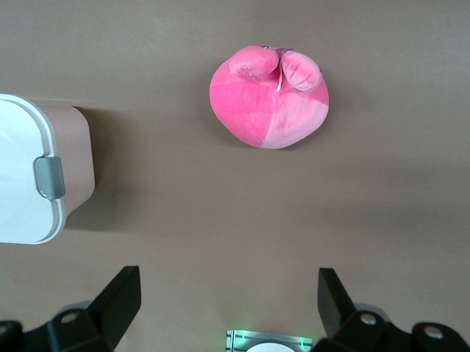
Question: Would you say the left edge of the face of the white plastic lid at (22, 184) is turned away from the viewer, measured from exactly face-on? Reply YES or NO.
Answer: YES

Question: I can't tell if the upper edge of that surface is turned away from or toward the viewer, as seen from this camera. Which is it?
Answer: Toward.

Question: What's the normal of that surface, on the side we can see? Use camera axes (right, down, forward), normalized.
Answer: x=-0.08, y=0.28, z=-0.96

